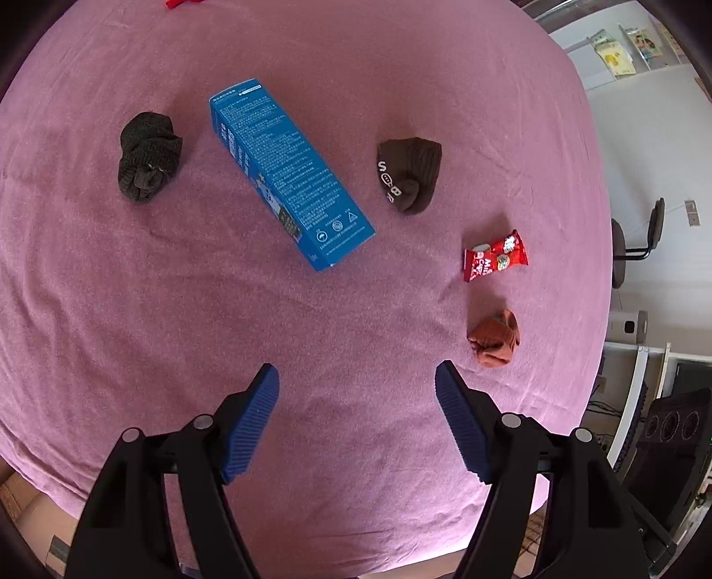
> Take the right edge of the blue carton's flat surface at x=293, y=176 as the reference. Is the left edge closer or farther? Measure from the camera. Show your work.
Normal (right, down, forward): [0.35, -0.02, -0.94]
Result: closer
